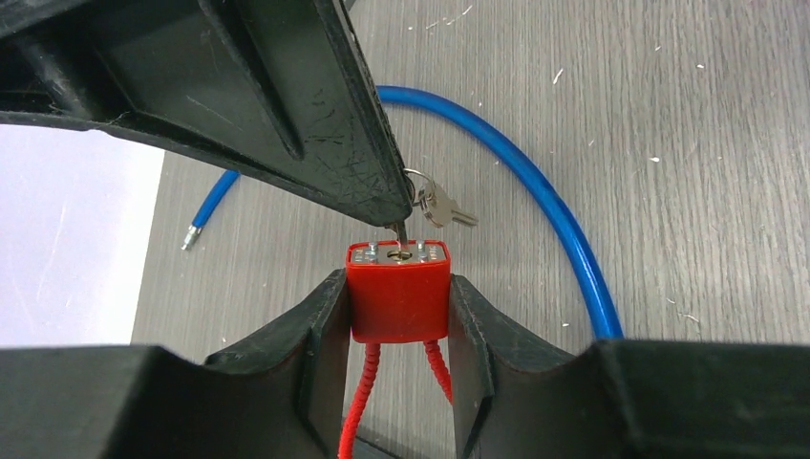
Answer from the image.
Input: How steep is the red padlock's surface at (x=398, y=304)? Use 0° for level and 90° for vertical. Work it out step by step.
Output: Normal (right, down, forward): [0.05, 0.32, -0.95]
Up: [-0.59, -0.19, -0.79]
Result: 49 degrees.
